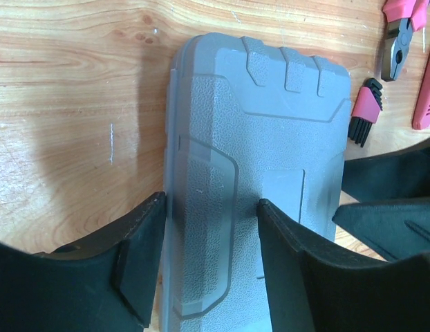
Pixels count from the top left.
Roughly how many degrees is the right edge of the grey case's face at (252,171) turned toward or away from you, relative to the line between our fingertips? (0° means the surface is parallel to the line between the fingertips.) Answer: Away from me by 28°
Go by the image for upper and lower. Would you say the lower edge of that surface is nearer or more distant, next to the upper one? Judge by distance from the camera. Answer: More distant
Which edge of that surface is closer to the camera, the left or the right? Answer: The left edge
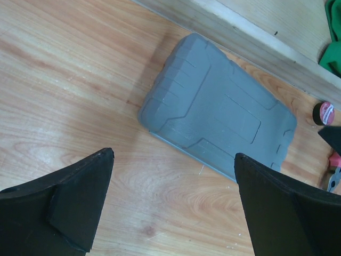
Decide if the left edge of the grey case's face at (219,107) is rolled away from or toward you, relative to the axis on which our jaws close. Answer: Toward me
